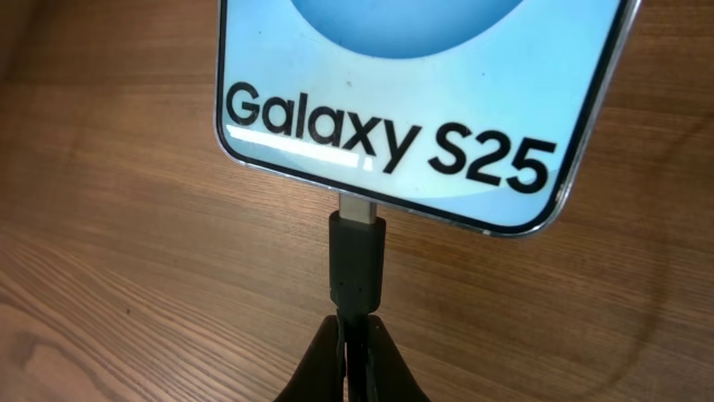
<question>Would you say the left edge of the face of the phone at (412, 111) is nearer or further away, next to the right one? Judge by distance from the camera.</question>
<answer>further away</answer>
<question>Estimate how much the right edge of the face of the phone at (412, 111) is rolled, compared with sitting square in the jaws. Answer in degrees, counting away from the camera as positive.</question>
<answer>-18</answer>
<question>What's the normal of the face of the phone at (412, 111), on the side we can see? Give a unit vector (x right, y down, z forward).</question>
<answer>[-0.30, 0.19, -0.93]</answer>
